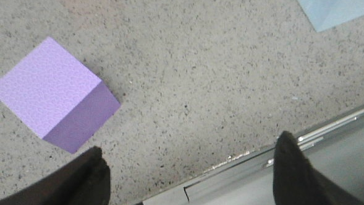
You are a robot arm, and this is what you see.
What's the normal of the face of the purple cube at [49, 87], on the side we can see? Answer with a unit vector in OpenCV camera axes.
[-0.05, -0.33, -0.94]
